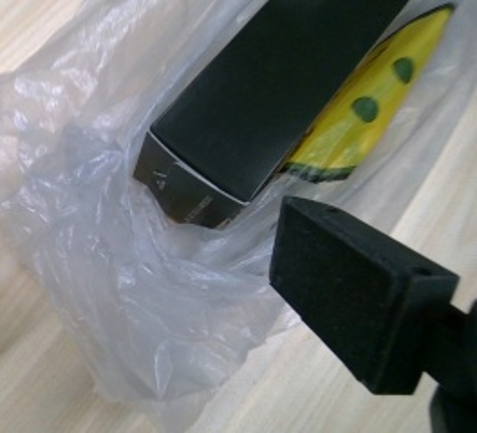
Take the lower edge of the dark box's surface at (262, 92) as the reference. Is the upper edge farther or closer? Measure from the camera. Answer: Farther.
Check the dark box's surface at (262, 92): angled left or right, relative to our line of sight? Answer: Right.
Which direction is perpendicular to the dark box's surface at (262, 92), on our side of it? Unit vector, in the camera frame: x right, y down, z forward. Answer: [0.34, -0.28, -0.90]
